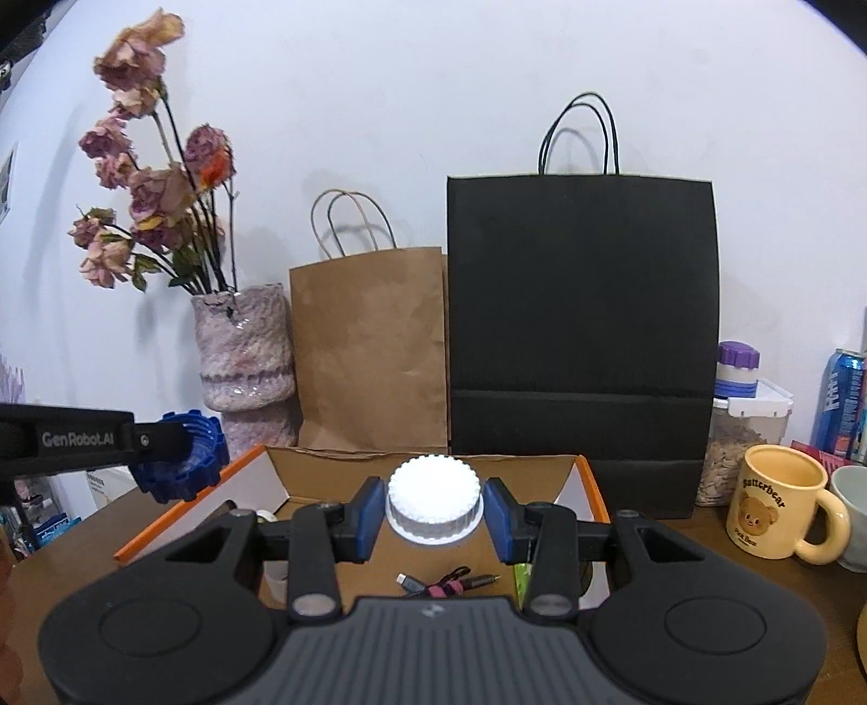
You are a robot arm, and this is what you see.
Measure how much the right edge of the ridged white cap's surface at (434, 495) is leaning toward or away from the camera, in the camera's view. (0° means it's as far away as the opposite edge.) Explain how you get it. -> Normal (right, down, forward): x=-0.01, y=-0.85, z=-0.53
Result: 0°
